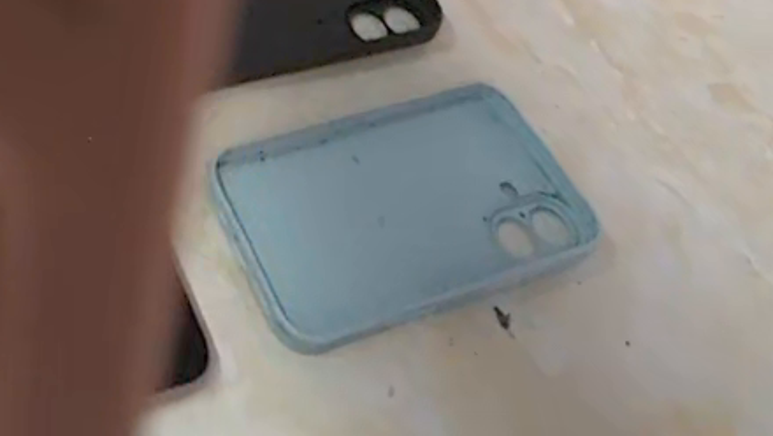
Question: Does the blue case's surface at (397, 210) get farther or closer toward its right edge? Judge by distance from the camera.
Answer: Farther.

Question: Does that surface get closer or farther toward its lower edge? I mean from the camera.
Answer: Closer.

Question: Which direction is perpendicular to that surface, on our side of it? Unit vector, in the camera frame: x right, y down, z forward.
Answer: [0.39, -0.50, -0.77]

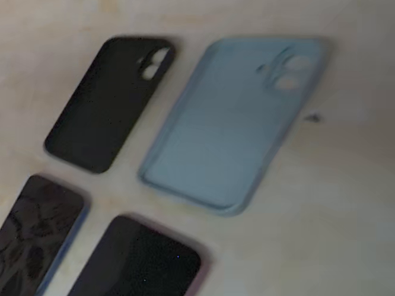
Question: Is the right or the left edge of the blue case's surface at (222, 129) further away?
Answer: Left.

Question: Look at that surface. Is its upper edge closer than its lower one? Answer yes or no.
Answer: No.

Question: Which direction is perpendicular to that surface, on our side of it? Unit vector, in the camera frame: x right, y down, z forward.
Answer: [-0.32, -0.44, -0.84]

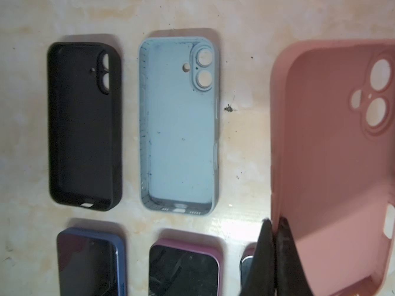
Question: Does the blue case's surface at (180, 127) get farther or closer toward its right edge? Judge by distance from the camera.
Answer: Closer.

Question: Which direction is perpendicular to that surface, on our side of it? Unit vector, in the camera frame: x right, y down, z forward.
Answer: [-0.47, 0.19, -0.86]

